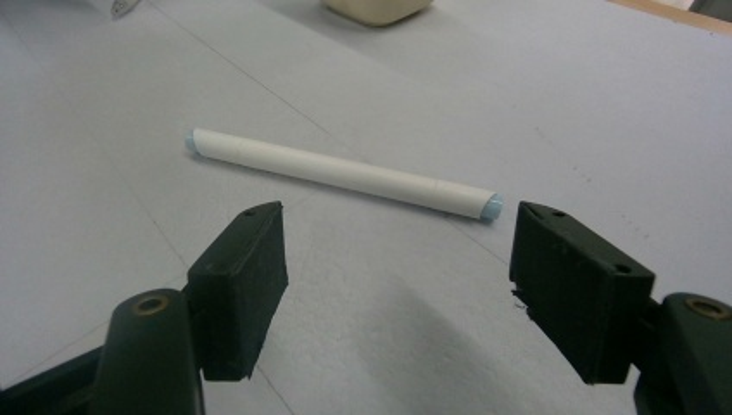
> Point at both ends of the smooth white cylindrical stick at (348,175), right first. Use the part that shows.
(501,209) and (187,138)
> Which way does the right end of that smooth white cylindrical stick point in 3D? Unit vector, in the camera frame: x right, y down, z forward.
[0.96, 0.23, -0.16]
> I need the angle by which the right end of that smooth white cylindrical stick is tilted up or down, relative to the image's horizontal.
13° down
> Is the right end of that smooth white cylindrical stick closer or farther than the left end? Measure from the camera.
closer
